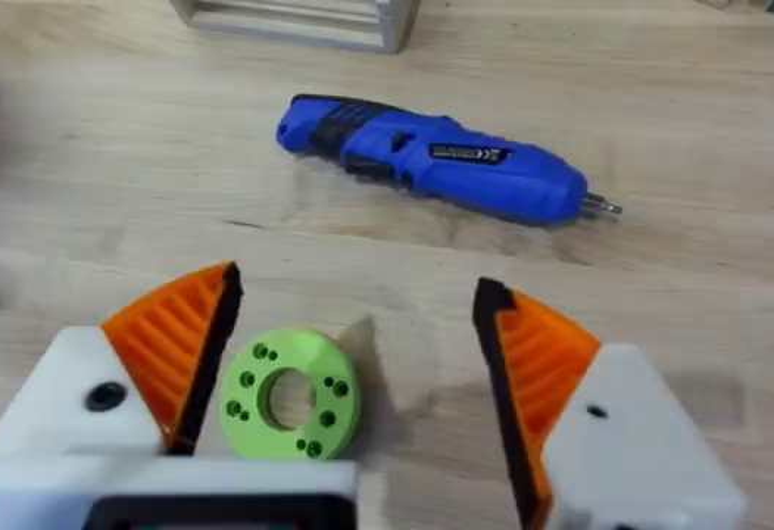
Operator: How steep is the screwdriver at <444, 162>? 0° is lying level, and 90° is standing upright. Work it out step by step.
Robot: Ends: left <281, 113>; right <620, 214>
Axis, right to left (right, down, forward): x=-0.91, y=-0.34, z=0.24
Up: x=-0.11, y=-0.26, z=-0.96
Result: 2 degrees.
